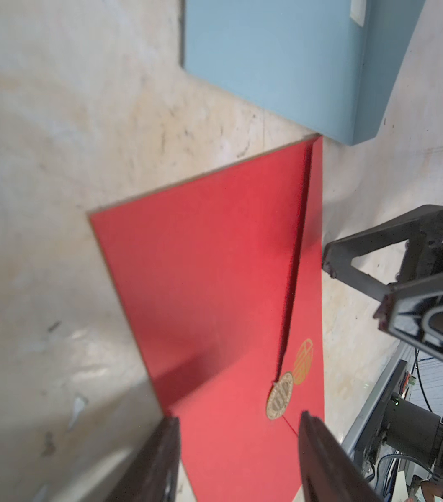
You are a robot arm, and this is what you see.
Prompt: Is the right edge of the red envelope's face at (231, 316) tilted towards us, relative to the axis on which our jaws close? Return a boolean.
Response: False

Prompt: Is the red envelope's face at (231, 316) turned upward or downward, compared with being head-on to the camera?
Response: Down

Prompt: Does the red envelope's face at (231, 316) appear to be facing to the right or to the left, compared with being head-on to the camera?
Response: Right

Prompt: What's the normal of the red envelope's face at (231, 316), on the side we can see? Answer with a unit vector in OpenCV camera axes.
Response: [0.70, 0.19, -0.69]

